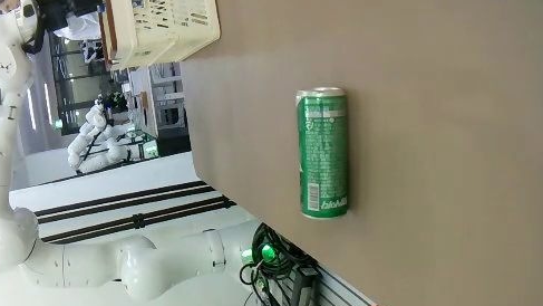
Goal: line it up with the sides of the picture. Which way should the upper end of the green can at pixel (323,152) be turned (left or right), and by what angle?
Turn it left by 1°.
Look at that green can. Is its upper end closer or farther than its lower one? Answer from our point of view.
Closer.
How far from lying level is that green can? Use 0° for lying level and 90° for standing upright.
2°.
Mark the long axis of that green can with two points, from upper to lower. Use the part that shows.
(323,87) and (321,218)
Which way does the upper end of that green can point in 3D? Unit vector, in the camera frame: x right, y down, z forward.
x=-0.02, y=-0.98, z=-0.19
